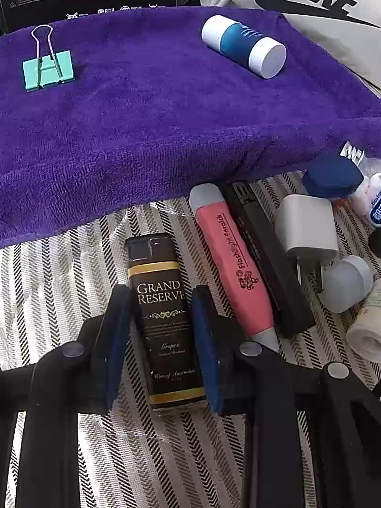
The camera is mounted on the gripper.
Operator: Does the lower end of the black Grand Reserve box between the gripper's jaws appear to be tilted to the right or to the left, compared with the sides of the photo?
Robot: to the right
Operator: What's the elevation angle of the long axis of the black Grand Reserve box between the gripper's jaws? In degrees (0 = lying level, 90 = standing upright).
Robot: 0°
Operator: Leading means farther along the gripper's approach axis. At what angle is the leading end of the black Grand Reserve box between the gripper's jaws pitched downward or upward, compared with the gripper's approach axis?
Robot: upward by 45°
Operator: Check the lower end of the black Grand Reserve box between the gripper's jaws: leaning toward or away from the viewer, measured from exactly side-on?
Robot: toward the viewer
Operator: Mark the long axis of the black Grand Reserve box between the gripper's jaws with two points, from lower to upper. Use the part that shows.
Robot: (176,406) and (148,234)
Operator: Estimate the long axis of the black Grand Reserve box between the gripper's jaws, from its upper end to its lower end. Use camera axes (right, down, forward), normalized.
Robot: [0.20, 0.91, -0.37]
